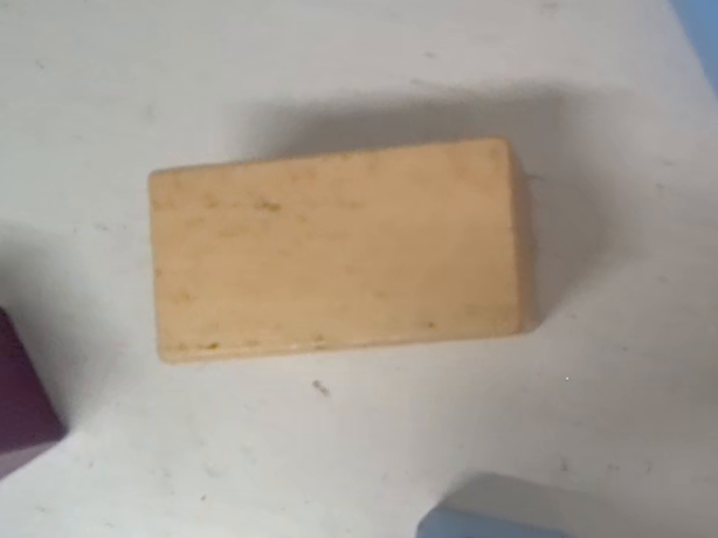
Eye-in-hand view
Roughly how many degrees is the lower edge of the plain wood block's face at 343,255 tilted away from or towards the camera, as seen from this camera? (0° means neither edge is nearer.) 5 deg towards.
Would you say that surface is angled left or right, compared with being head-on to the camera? Left.
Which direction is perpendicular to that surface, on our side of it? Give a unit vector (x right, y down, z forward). x=-0.28, y=-0.06, z=-0.96
